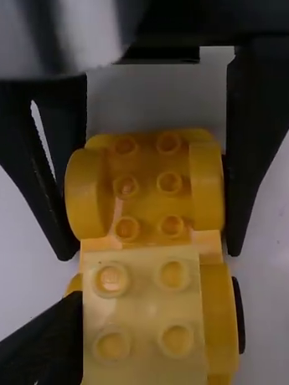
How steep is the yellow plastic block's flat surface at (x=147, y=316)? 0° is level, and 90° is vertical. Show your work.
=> Normal (right, down, forward): x=-0.10, y=-0.26, z=-0.96
Up: x=-0.16, y=-0.27, z=-0.95
Result: 3 degrees
